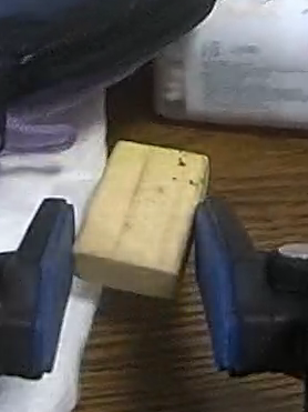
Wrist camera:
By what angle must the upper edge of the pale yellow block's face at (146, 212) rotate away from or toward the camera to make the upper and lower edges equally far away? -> Turn it toward the camera by 48 deg
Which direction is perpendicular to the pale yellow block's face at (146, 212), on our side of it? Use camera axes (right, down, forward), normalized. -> (0.02, -0.75, -0.66)
